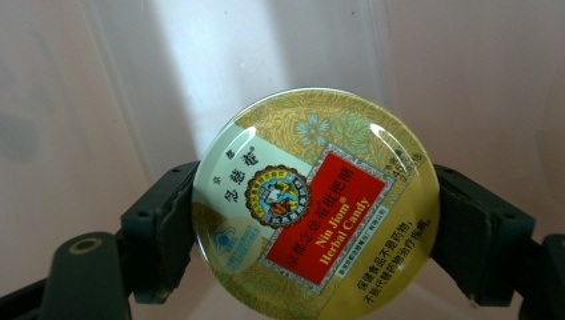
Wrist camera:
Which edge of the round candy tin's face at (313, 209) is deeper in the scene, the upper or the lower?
lower
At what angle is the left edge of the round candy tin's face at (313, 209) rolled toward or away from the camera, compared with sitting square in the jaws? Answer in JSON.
{"direction": "away", "degrees": 3}
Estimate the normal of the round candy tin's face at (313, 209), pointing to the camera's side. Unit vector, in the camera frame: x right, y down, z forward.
[-0.05, 0.18, -0.98]
